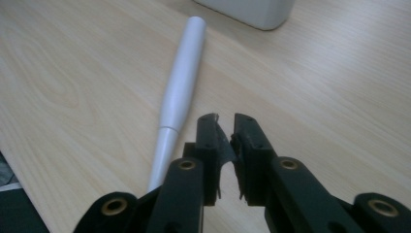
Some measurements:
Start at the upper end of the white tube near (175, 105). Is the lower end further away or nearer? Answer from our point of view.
nearer
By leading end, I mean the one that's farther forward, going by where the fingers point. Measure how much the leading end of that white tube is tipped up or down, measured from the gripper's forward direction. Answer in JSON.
{"direction": "up", "degrees": 41}
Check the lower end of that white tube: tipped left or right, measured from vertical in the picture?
left
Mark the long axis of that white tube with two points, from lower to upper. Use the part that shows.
(154, 191) and (196, 16)
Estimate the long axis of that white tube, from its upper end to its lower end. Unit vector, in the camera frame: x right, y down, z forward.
(-0.12, 0.85, -0.52)
